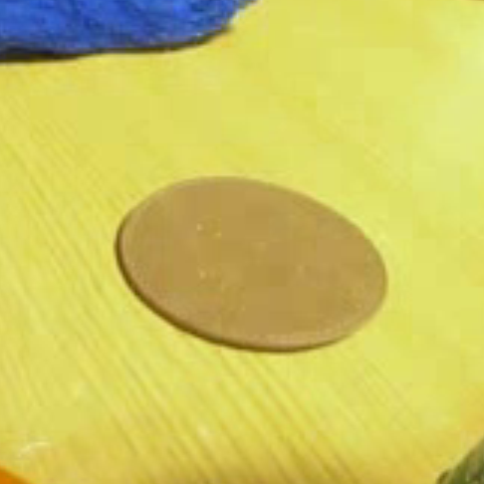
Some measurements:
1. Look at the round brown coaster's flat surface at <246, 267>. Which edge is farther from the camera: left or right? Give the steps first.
Normal (right, down, forward): (0.28, -0.77, -0.57)
Result: Right
